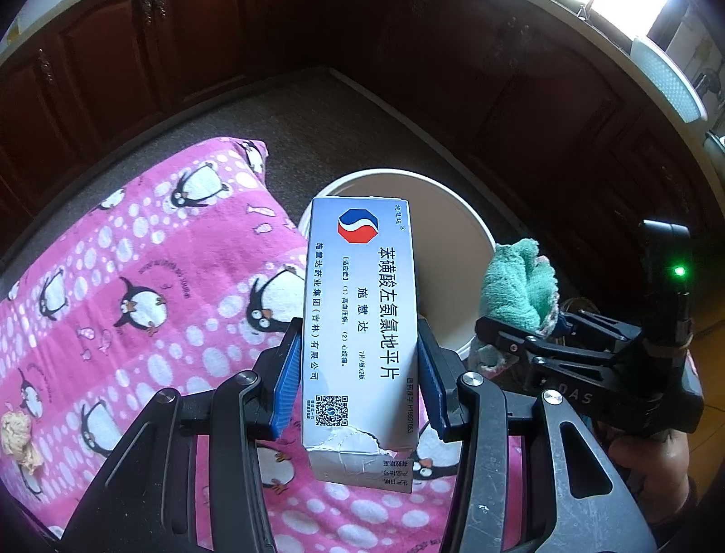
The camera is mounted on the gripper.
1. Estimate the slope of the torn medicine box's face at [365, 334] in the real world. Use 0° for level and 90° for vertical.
7°
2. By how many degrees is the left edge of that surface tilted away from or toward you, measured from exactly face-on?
toward me by 4°
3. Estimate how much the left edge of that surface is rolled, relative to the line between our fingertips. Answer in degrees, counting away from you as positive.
-2
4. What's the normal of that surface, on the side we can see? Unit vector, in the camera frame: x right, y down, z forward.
x=0.06, y=-0.34, z=-0.94
